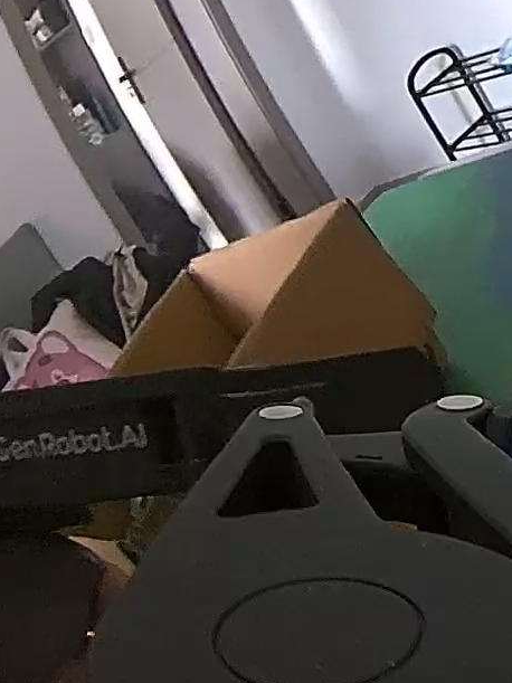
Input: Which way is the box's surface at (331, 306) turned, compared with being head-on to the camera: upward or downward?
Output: Up.
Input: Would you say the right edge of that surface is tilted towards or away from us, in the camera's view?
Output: Away.
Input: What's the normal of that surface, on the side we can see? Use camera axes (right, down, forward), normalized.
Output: x=0.50, y=-0.27, z=-0.82
